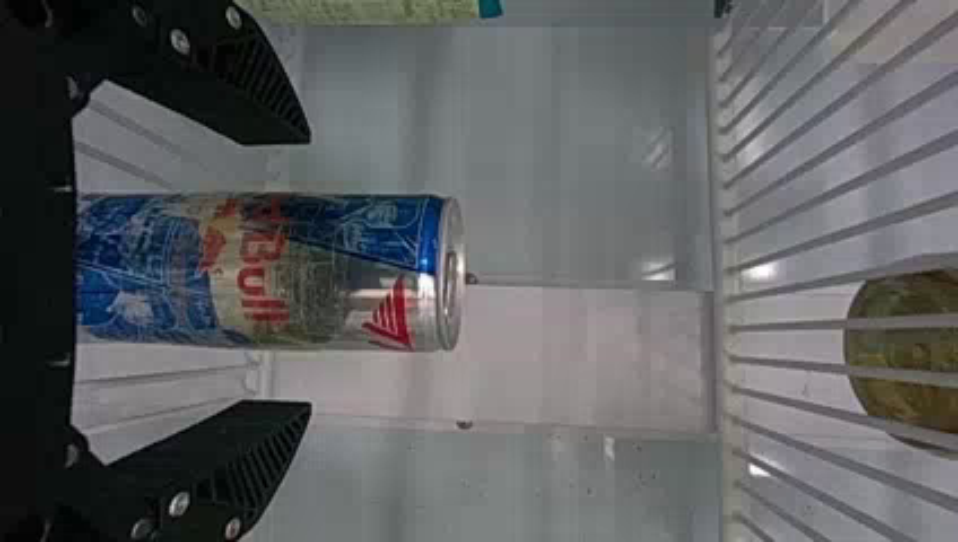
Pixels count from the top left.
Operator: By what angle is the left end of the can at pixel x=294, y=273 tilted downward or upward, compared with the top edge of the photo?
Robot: 0°
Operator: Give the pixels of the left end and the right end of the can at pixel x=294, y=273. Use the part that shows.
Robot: x=76, y=273 and x=464, y=273
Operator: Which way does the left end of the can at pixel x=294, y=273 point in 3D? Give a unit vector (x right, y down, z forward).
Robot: (-1.00, 0.00, 0.06)
